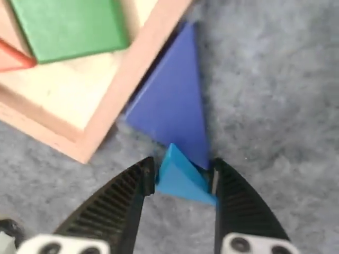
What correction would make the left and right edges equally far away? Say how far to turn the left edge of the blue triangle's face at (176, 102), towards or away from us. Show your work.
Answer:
Normal (right, down, forward): x=-0.04, y=0.49, z=-0.87
Result: Turn it towards us by 1 degree
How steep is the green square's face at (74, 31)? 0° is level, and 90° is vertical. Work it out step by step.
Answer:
Normal (right, down, forward): x=-0.06, y=0.51, z=-0.86
Up: x=-0.05, y=0.50, z=-0.86
Result: 1 degree
